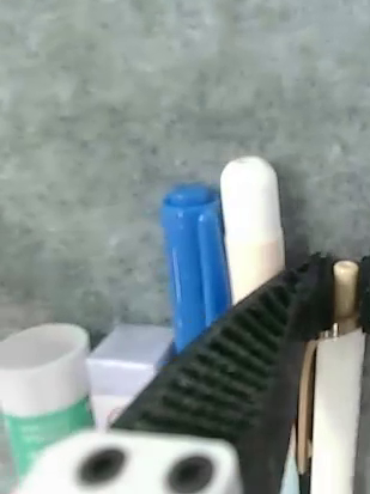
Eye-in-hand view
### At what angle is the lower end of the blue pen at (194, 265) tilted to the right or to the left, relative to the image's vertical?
3° right

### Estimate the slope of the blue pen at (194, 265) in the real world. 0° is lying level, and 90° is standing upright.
3°

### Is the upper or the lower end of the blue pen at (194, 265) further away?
Lower

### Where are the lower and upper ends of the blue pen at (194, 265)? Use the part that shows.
(199, 348) and (190, 184)

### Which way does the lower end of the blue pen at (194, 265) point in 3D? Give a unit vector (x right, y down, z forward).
x=0.07, y=0.93, z=0.37

